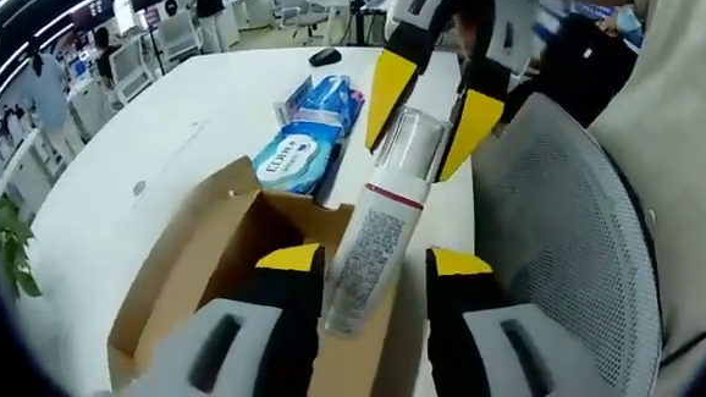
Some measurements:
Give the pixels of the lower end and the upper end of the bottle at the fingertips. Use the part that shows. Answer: 333,334 and 425,113
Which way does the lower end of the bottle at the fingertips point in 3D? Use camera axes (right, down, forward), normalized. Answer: x=-0.37, y=0.92, z=0.10
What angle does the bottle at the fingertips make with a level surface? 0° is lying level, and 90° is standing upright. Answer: 36°
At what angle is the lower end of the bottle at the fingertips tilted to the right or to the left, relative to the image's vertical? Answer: to the left by 23°
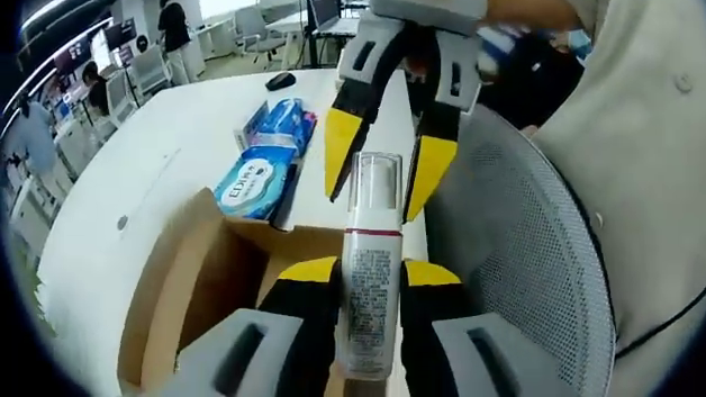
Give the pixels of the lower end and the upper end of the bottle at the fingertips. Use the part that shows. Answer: 362,380 and 376,153
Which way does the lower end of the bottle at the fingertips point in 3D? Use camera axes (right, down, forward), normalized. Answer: x=-0.09, y=0.96, z=-0.27
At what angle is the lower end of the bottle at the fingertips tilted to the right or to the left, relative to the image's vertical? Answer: to the left by 4°
